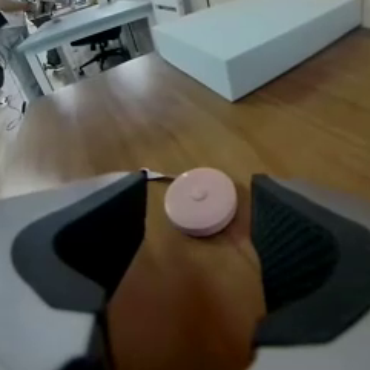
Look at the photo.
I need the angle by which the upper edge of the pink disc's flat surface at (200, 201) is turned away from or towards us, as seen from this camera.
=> 31 deg away from us
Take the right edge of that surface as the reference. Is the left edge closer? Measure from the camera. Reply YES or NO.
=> NO
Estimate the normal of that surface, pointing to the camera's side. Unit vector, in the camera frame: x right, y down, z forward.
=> x=-0.24, y=-0.57, z=-0.79
